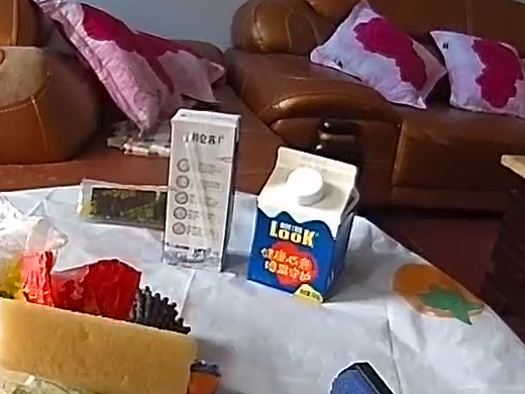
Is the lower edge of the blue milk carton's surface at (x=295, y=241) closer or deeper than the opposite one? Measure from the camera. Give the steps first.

Normal (right, down, forward): x=-0.34, y=0.27, z=-0.90
Result: deeper

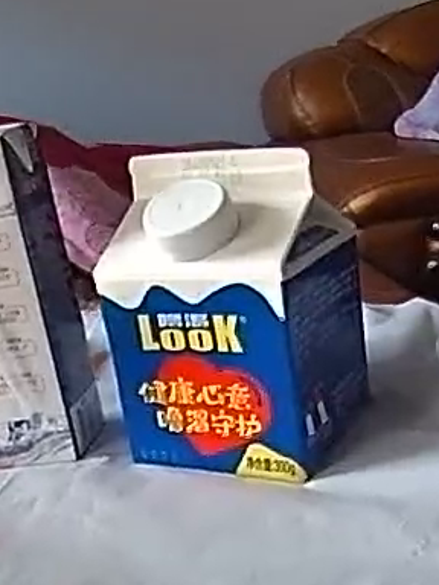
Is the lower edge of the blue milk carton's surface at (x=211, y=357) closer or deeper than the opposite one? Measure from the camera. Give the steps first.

Normal (right, down, forward): x=-0.45, y=0.27, z=-0.85
Result: deeper

